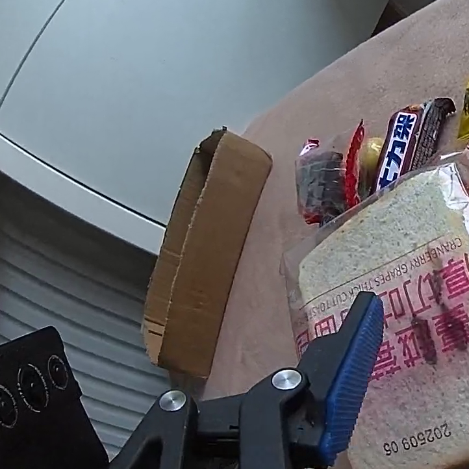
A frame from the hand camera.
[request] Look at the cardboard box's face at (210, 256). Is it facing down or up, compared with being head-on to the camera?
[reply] down
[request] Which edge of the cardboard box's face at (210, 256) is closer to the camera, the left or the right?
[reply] the left edge
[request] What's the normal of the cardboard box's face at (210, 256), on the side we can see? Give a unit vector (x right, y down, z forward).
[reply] x=0.41, y=0.13, z=-0.91
